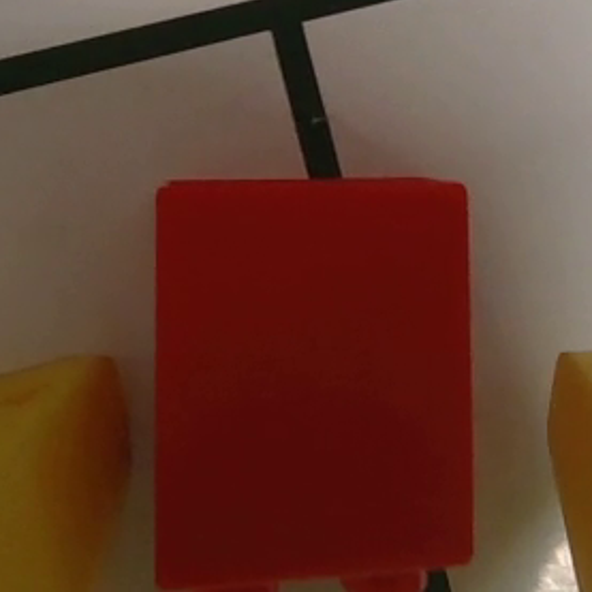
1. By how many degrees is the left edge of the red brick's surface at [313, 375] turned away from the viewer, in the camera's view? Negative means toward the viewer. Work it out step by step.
Normal (right, down, forward): (0.07, 0.18, -0.98)
Result: -5
